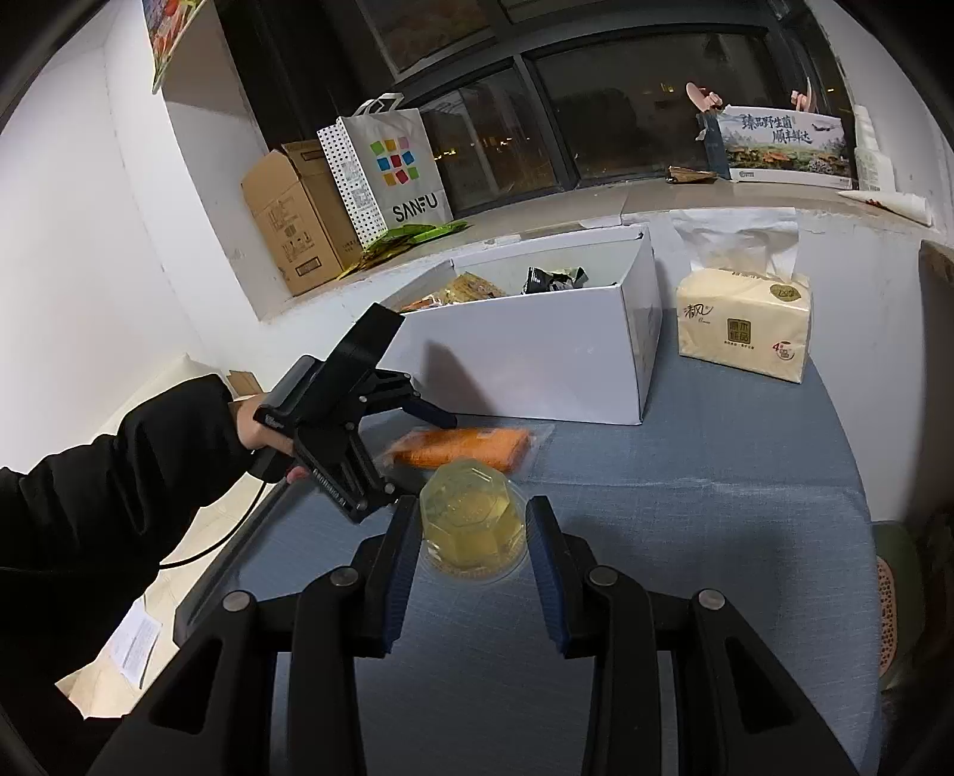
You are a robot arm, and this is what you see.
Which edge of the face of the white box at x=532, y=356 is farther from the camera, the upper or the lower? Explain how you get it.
Normal (right, down, forward): (-0.42, 0.59, -0.69)
Result: Lower.
